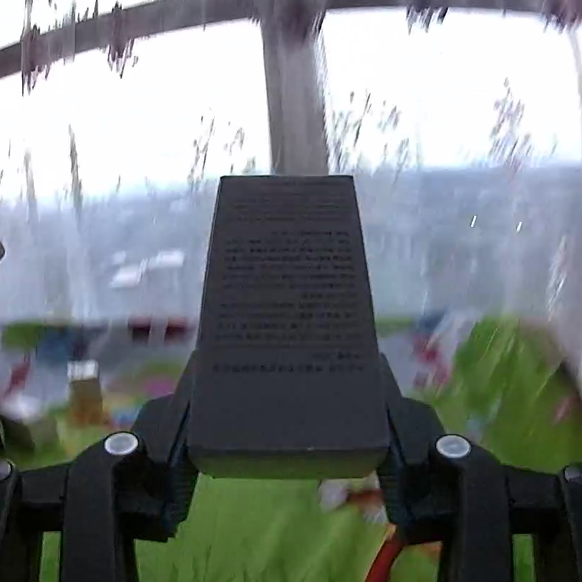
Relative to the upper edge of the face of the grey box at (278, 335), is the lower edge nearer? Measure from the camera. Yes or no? Yes
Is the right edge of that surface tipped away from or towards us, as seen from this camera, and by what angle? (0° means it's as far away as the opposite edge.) Towards us by 1°
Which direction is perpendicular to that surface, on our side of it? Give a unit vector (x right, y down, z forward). (0.00, -0.55, -0.84)
